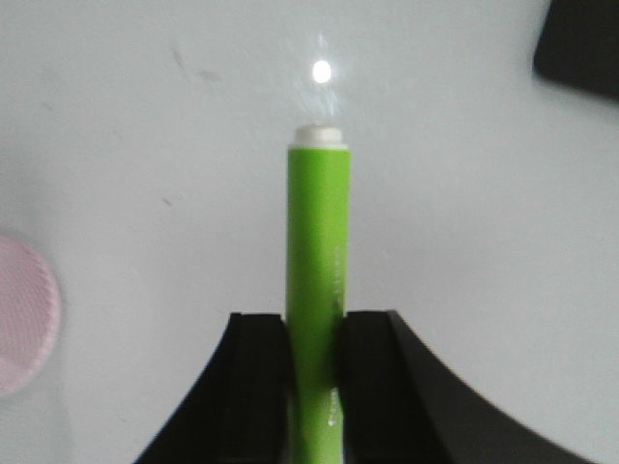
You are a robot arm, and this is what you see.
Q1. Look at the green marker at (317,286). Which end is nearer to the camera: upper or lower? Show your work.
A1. Ends: upper (319,126); lower (315,463)
Axis, lower to upper (right, down, forward): x=0.01, y=-0.98, z=-0.18
Result: upper

